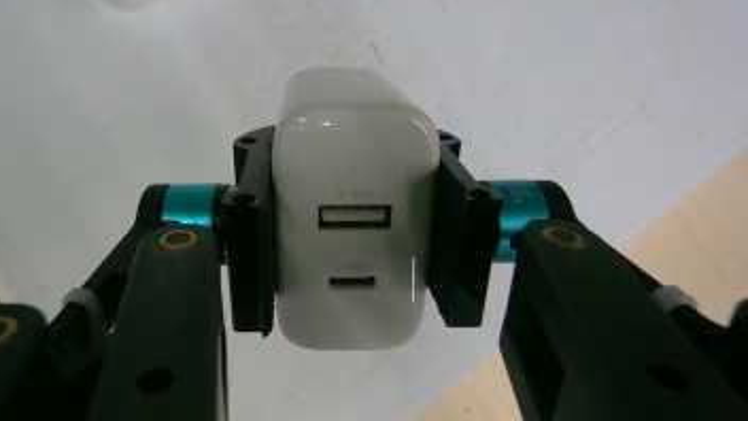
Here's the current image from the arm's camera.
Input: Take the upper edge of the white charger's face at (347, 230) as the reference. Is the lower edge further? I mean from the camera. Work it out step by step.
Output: Normal (right, down, forward): [0.15, 0.34, -0.93]
Result: Yes.
